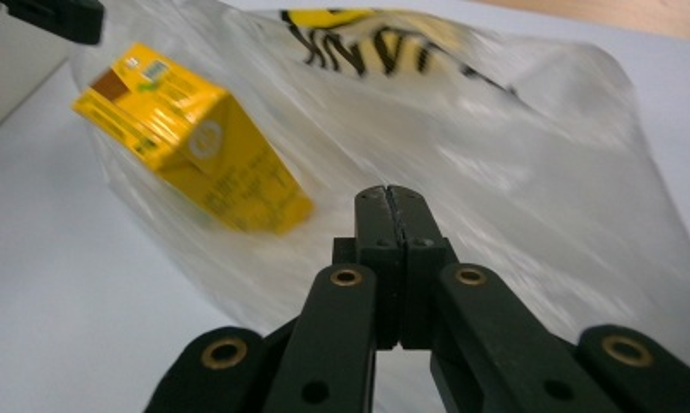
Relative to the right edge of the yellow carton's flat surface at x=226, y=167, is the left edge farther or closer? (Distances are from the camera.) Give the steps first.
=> Normal (right, down, forward): [0.75, 0.47, -0.47]
Result: closer
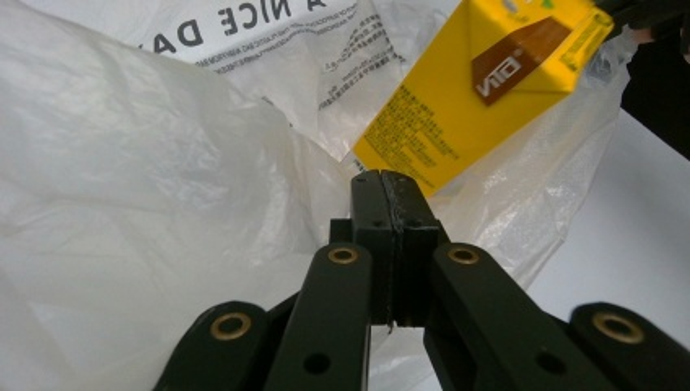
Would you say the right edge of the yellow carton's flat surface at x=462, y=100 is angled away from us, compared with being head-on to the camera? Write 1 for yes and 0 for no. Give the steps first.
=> Normal (right, down, forward): [-0.59, 0.58, -0.56]
Result: 0
